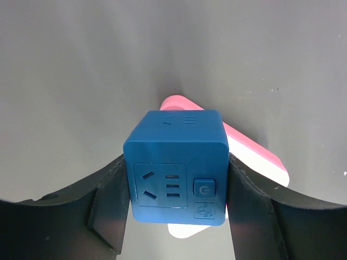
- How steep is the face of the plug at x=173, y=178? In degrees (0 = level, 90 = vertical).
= 14°.
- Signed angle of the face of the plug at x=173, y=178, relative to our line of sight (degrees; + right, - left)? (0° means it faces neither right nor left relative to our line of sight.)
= -9
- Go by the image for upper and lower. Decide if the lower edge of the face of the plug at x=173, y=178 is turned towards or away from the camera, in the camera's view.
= Away.
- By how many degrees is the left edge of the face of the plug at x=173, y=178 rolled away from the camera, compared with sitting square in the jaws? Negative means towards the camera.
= 6
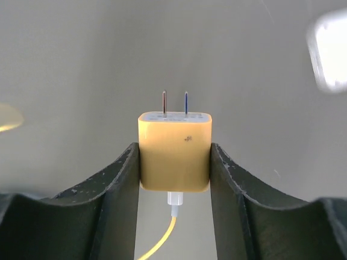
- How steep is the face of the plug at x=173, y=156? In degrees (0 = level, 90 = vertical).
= 7°.
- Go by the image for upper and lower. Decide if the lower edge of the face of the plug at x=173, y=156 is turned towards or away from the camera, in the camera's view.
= Away.
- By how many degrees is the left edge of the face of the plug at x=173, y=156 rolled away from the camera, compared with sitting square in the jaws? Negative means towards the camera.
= -1
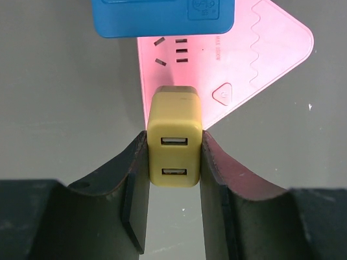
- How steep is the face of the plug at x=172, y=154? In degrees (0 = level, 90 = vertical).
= 11°.
